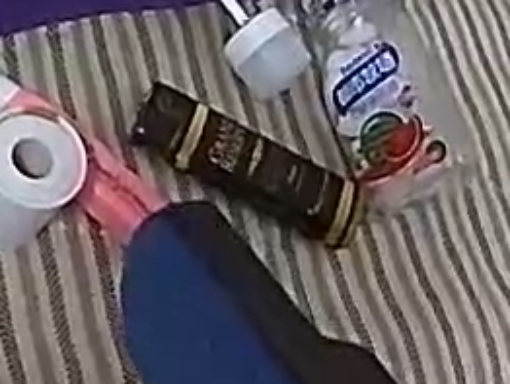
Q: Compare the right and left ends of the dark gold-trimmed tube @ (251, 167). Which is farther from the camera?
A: Right.
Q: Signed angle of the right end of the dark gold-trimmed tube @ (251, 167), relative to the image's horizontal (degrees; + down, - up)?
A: 28
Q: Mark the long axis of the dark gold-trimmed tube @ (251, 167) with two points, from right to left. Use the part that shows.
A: (360, 226) and (141, 109)
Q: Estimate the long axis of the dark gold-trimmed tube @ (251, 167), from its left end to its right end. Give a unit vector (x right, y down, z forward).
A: x=0.86, y=0.45, z=0.25
